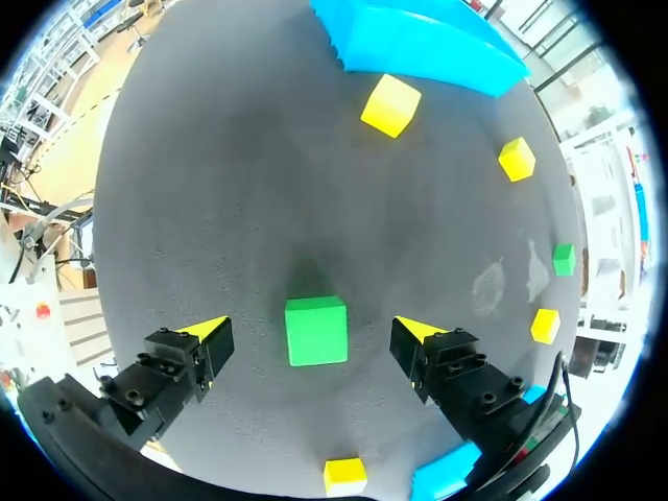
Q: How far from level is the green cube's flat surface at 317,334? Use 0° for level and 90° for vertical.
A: 3°
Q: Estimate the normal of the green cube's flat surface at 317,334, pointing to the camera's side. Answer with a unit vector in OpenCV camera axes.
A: x=0.15, y=-0.02, z=-0.99
